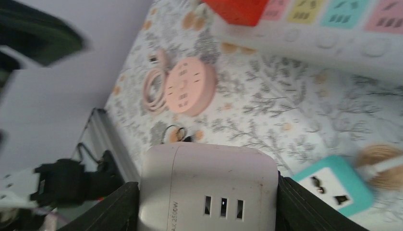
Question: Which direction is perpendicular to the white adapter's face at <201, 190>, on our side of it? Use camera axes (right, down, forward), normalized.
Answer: (-0.12, -0.13, -0.98)

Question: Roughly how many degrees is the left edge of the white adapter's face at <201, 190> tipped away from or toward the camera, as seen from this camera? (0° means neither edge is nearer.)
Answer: Away from the camera by 7°

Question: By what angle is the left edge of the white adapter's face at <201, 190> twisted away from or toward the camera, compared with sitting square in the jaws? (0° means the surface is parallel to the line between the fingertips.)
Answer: Away from the camera by 4°

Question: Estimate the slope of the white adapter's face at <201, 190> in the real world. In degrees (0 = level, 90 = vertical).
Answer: 36°

